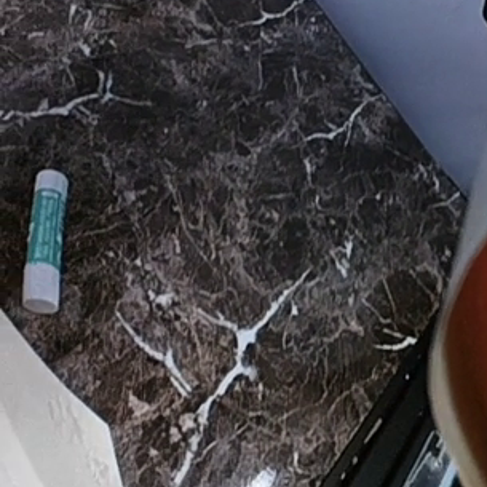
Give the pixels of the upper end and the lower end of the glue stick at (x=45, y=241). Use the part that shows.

(x=53, y=171) and (x=42, y=313)

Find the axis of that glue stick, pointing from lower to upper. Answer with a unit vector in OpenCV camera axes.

(-0.09, -0.89, 0.45)

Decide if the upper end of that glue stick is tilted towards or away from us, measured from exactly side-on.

away from us

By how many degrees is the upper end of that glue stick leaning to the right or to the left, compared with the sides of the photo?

4 degrees to the right

